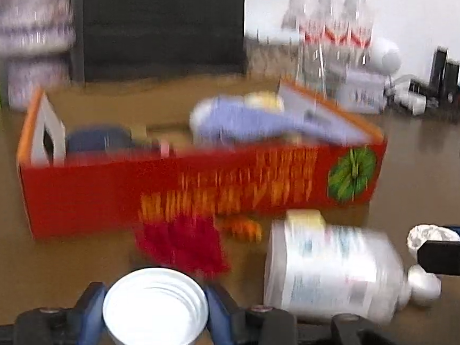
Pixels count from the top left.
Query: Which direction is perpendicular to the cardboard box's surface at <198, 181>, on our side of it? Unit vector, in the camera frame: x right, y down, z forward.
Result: x=0.35, y=0.49, z=-0.80
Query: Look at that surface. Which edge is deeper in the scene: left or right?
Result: Right.
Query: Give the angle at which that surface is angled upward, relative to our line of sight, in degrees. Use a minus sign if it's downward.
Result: -32
